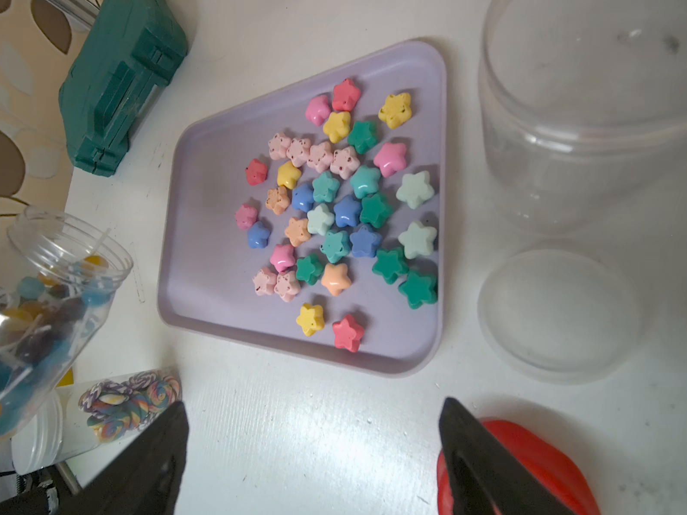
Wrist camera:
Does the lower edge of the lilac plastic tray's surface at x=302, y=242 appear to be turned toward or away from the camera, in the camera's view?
toward

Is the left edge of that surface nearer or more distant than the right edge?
more distant

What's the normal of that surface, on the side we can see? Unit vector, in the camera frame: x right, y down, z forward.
[-0.41, -0.12, -0.90]

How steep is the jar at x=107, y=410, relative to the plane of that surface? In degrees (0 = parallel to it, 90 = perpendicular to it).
83°

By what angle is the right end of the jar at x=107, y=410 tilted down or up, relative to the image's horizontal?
up by 21°

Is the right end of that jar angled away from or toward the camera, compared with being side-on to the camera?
away

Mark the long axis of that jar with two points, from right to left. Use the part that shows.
x=179, y=382 and x=11, y=447

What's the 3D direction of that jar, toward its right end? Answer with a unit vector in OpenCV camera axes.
[0.43, 0.01, 0.90]

